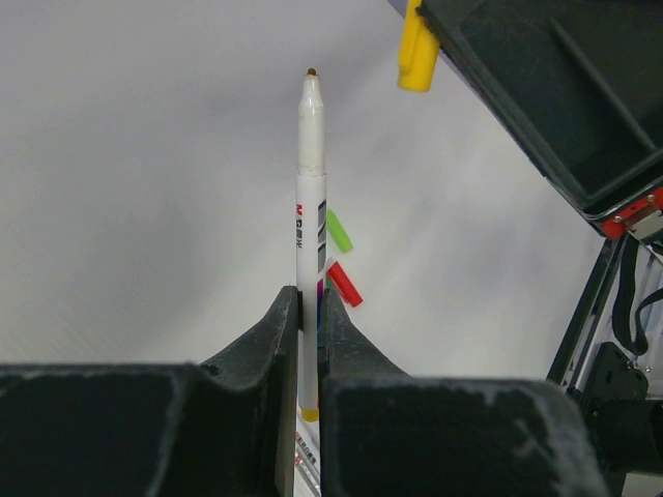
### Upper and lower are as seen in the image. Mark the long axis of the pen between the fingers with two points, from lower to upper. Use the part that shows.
(306, 421) and (313, 69)

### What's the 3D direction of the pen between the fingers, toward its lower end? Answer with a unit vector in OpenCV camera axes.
(-0.03, 0.96, 0.26)

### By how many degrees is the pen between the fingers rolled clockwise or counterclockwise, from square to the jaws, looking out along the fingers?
3° CW

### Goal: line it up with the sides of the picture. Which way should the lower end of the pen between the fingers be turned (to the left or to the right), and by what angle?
Turn it 1° right

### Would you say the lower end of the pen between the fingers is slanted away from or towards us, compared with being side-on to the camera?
Away

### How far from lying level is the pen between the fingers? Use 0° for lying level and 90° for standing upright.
35°

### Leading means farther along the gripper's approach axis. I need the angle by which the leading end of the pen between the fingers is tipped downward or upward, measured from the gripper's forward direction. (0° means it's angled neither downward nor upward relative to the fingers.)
56° up

